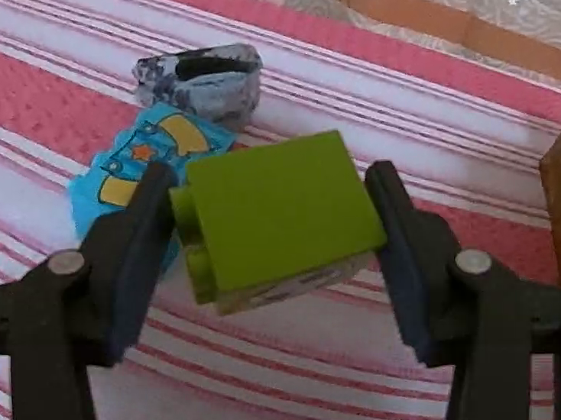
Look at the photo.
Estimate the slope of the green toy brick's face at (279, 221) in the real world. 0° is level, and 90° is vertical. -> 18 degrees
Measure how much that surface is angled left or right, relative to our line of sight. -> right by 5 degrees
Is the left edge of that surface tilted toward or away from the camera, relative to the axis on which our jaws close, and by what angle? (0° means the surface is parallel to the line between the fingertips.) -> toward by 3 degrees
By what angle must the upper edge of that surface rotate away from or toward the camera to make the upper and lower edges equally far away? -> turn it toward the camera by 22 degrees
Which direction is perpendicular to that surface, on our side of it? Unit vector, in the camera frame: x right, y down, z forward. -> [0.08, -0.39, -0.92]
